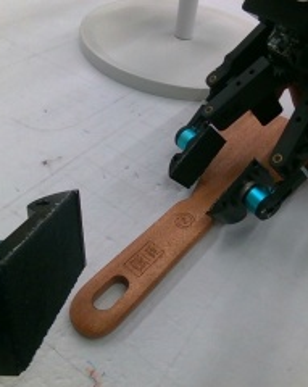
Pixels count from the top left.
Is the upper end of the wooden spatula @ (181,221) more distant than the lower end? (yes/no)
Yes
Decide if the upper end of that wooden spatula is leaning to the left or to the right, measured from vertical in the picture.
To the right
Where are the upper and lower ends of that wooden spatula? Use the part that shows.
(273,110) and (84,337)
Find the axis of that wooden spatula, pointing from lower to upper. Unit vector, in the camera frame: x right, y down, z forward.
[0.57, -0.58, 0.59]
